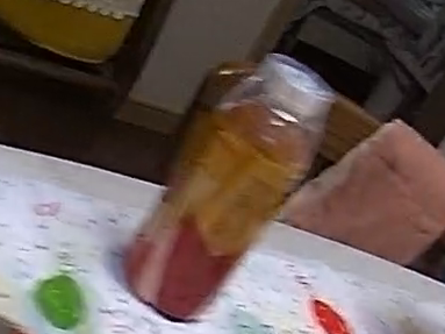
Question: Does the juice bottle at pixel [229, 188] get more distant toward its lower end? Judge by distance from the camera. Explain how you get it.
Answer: Ends: lower [147, 306]; upper [306, 68]
Axis, upper to lower (right, down, forward): [-0.55, 0.79, 0.27]
Result: yes

